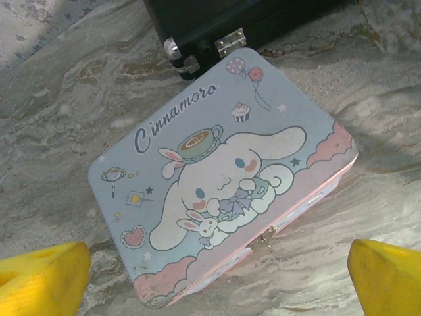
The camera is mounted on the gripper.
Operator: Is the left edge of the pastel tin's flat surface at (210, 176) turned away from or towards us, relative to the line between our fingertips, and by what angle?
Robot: 16° away
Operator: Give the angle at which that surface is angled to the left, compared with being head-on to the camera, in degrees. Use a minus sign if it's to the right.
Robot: 18
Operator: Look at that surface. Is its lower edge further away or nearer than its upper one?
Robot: Nearer
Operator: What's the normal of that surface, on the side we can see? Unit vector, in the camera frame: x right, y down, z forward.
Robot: (-0.30, -0.34, -0.89)
